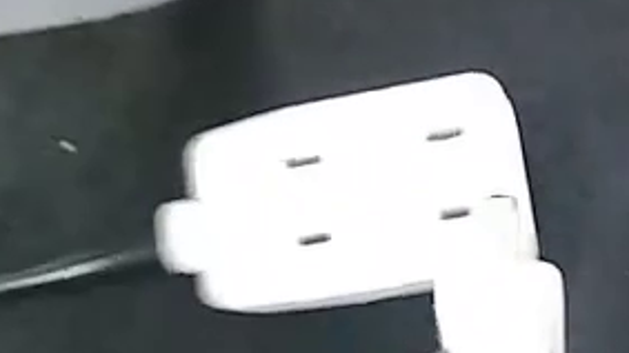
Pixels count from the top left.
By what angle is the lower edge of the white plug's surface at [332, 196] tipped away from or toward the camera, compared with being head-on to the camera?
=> Toward the camera by 8 degrees
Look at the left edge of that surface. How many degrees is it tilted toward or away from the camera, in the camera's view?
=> Away from the camera by 17 degrees
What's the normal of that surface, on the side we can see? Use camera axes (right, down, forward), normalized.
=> [-0.31, -0.15, -0.94]
